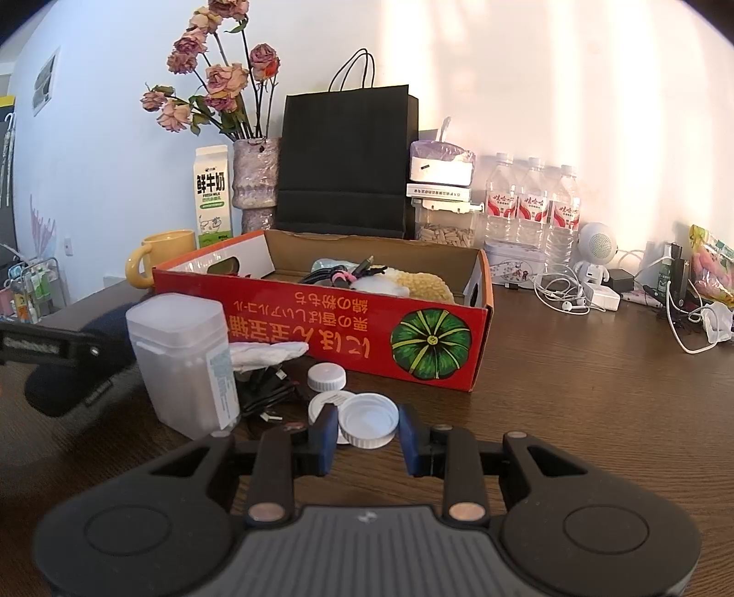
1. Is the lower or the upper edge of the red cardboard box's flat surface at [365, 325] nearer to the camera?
upper
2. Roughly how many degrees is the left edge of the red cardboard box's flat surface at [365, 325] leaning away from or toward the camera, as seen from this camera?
away by 18 deg
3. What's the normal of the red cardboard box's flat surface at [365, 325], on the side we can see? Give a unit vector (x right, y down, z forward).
(-0.28, 0.36, -0.89)
